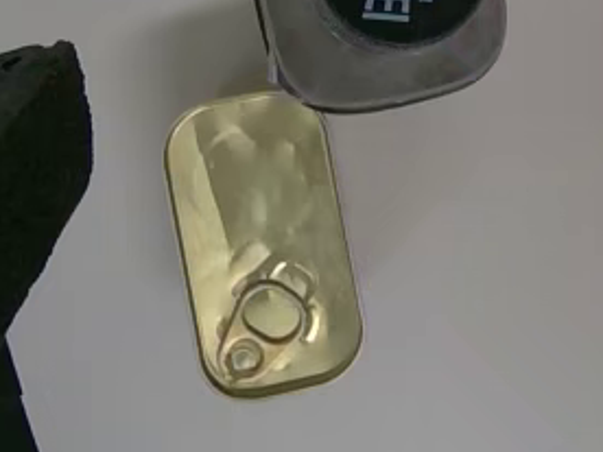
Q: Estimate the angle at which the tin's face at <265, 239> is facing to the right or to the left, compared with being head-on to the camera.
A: left by 2 degrees
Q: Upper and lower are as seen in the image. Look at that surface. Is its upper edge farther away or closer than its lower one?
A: closer
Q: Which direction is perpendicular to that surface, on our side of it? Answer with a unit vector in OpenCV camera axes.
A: (0.00, 0.21, -0.98)
